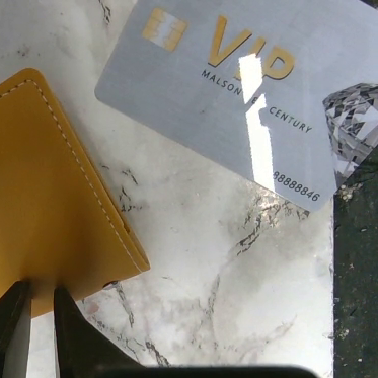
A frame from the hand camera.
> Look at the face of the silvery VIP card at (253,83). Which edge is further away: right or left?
Right
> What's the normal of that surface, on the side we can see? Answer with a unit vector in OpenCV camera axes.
(0.13, 0.31, -0.94)
